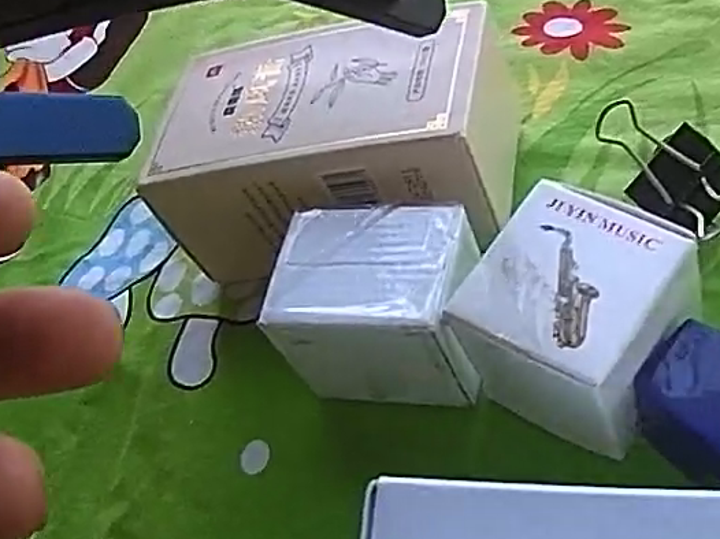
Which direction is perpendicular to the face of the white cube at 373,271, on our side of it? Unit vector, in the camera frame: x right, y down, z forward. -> x=-0.33, y=-0.56, z=-0.76
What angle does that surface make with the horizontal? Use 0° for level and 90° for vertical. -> 3°
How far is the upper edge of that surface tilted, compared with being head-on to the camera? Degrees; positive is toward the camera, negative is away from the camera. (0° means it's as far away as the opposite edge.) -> -36
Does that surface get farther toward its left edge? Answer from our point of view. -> yes
